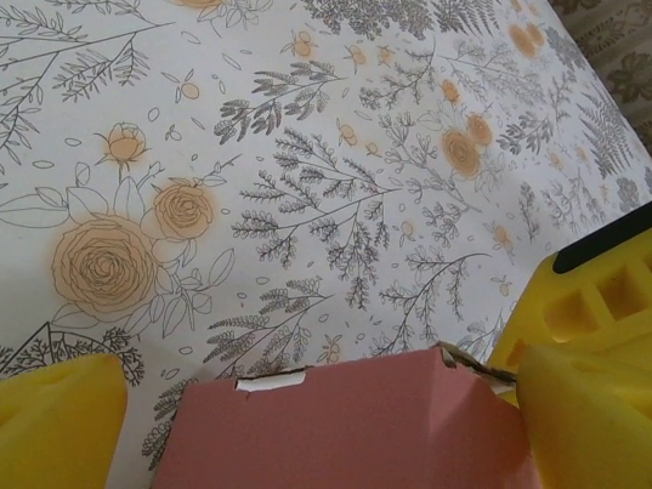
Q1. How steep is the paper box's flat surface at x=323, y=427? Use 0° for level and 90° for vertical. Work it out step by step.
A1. Normal (right, down, forward): [-0.77, -0.46, -0.43]
Up: [0.56, -0.29, -0.77]
Result: 88 degrees

